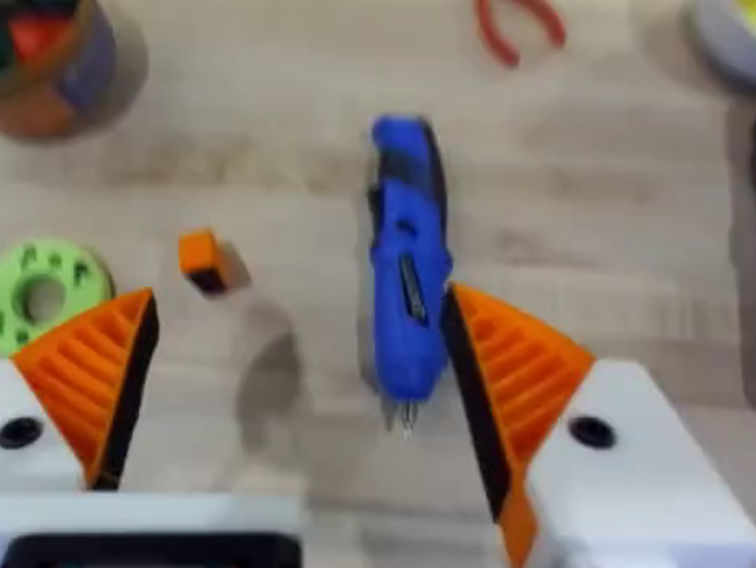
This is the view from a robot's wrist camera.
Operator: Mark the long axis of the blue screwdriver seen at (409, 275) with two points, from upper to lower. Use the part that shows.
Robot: (415, 115) and (403, 434)
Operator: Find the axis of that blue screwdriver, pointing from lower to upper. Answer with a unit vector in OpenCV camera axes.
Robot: [0.05, -0.96, 0.27]
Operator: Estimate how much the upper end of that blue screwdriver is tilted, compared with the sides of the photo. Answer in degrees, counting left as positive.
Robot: -2
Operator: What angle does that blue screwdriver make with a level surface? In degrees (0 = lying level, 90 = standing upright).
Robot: 2°.
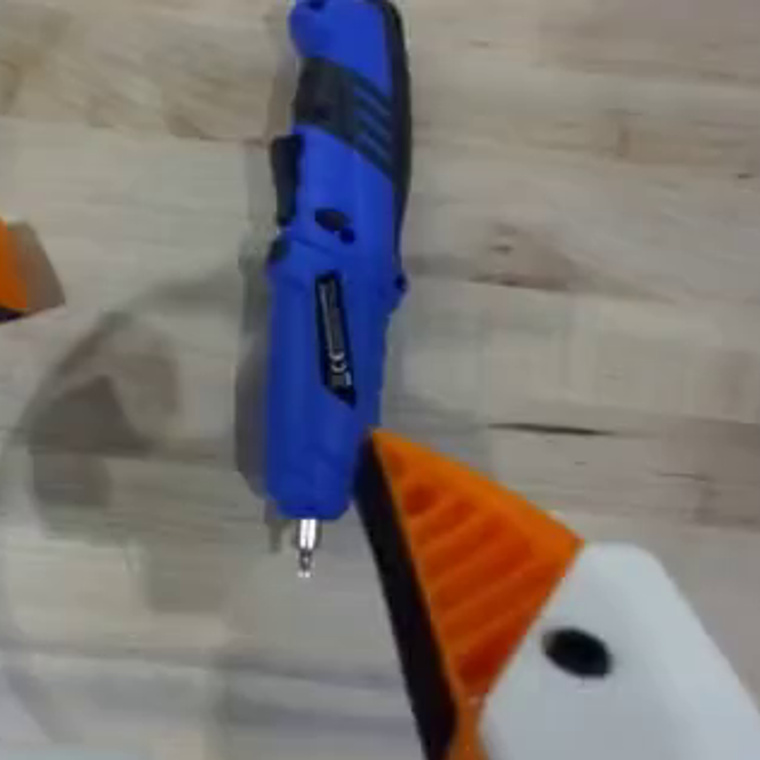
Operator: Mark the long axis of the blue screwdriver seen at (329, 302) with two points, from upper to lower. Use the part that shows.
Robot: (362, 1) and (298, 577)
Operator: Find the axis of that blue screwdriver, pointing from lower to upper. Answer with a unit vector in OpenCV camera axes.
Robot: [0.10, -0.99, 0.04]
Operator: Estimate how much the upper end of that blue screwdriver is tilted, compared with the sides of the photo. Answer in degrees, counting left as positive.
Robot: -6
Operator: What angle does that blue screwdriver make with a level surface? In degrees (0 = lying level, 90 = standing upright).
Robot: 3°.
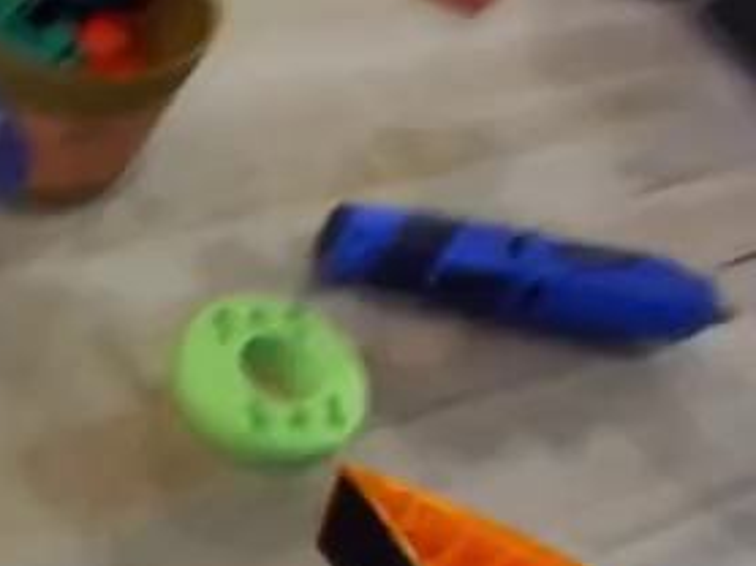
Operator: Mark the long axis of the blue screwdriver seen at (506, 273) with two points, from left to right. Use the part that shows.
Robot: (319, 234) and (727, 319)
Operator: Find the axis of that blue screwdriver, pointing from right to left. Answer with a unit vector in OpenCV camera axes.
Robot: [-0.87, -0.23, -0.45]
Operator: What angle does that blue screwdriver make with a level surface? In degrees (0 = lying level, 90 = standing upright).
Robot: 1°.
